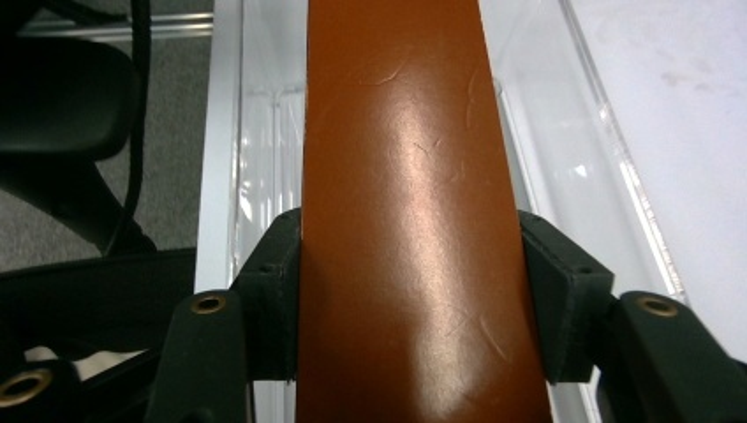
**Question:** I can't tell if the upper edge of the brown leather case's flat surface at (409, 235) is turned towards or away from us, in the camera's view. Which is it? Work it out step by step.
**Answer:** Normal (right, down, forward): [0.00, -0.31, -0.95]
Result: away

